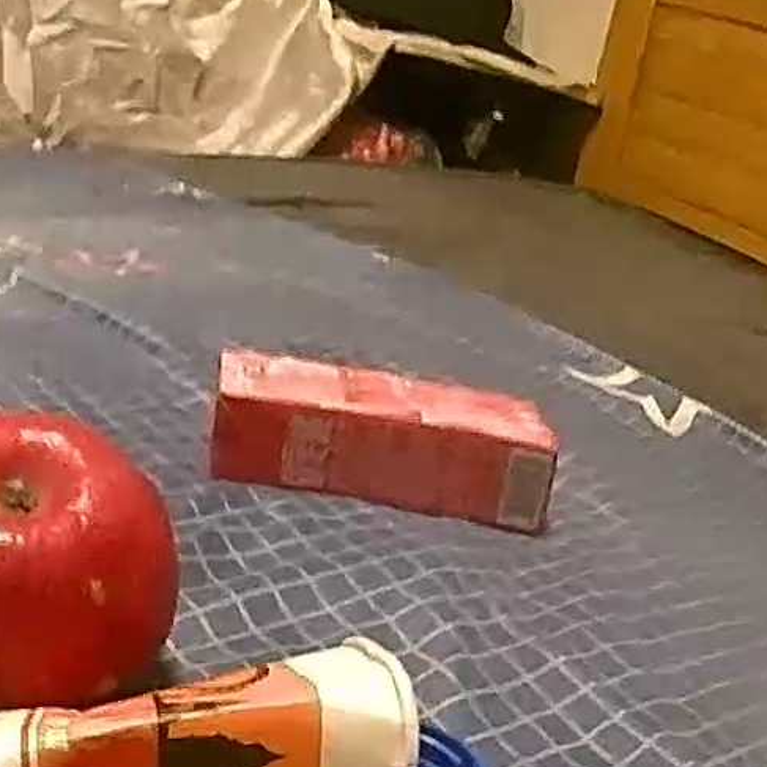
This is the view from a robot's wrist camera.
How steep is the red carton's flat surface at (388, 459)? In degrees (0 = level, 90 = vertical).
79 degrees

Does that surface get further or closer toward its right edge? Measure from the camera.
further

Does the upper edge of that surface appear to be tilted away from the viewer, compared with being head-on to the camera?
no

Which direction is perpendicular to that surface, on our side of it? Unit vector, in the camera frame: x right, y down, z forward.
x=0.15, y=0.15, z=-0.98

